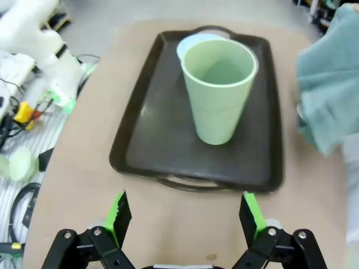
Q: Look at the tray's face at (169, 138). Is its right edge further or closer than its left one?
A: Closer.
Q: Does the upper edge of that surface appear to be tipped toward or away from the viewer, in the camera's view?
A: Away from the viewer.
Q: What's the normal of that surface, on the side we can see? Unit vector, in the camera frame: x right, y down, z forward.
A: (-0.13, -0.47, -0.87)
